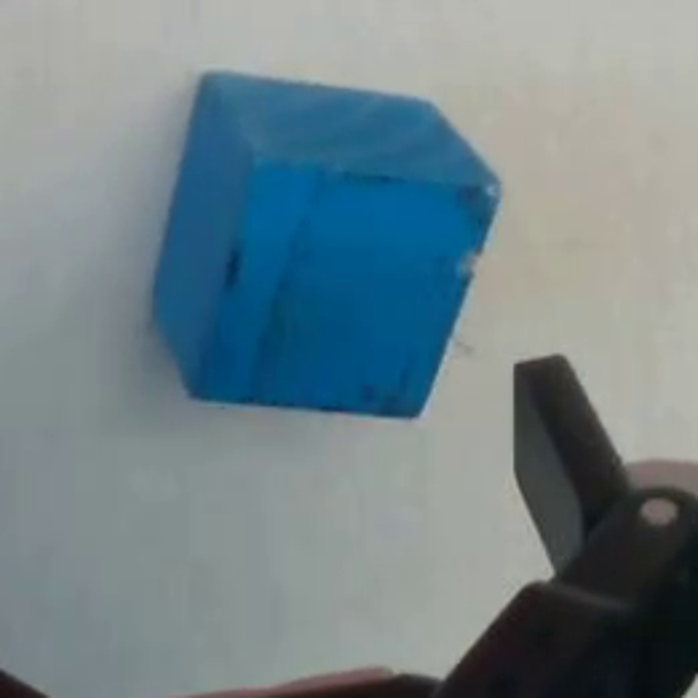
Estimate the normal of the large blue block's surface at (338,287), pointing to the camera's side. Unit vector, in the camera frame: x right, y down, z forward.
[0.24, 0.44, -0.87]
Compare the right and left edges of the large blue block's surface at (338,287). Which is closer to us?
Left
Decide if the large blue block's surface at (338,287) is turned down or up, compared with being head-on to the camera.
Down
